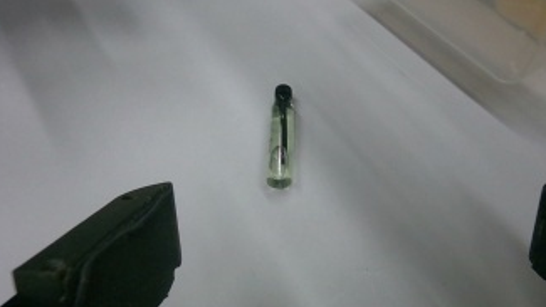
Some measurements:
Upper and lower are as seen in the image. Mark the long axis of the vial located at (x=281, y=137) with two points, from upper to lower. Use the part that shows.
(x=284, y=84) and (x=278, y=188)

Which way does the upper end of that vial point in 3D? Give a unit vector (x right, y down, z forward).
x=0.06, y=-0.81, z=0.58

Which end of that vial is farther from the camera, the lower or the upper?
upper

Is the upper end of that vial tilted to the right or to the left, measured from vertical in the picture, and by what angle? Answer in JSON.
{"direction": "right", "degrees": 3}

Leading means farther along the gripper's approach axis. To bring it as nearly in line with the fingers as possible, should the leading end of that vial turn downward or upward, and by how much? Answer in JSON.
{"turn": "down", "degrees": 39}

